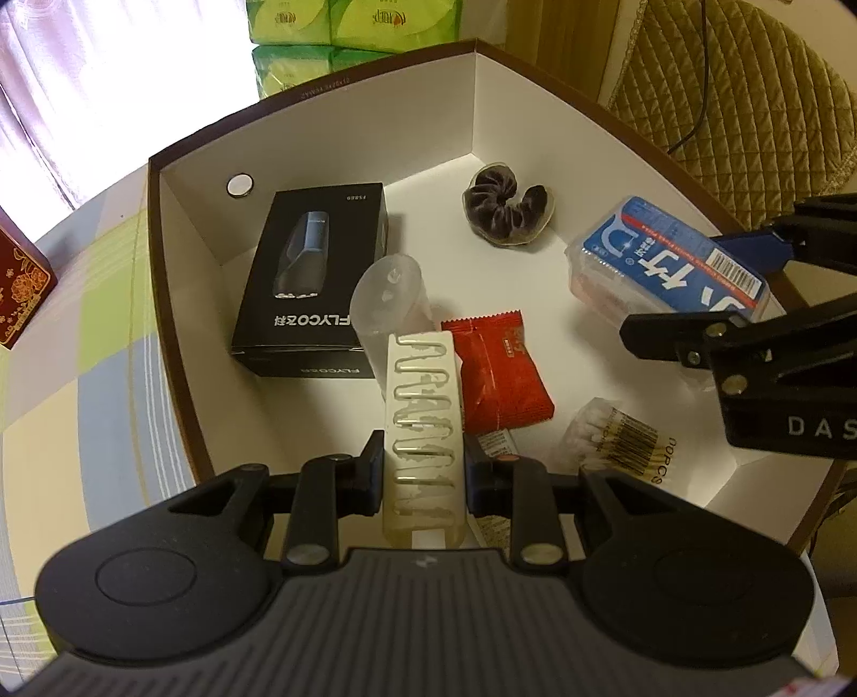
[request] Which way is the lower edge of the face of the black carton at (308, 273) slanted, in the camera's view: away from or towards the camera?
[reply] Towards the camera.
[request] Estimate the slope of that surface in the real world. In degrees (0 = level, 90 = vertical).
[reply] 2 deg.
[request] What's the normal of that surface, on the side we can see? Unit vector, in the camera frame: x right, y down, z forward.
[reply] x=-0.01, y=-0.43, z=-0.90
